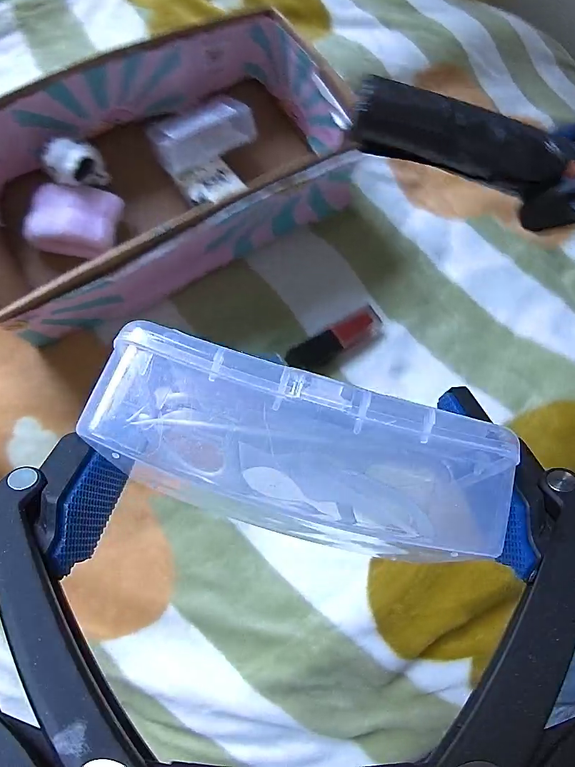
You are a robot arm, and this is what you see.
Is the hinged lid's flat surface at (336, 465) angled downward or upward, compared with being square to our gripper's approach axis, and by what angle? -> 35° upward
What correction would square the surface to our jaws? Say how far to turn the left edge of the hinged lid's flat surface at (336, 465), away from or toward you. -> turn it 3° toward me
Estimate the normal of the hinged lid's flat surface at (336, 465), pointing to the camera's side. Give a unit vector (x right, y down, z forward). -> [-0.05, -0.11, -0.99]
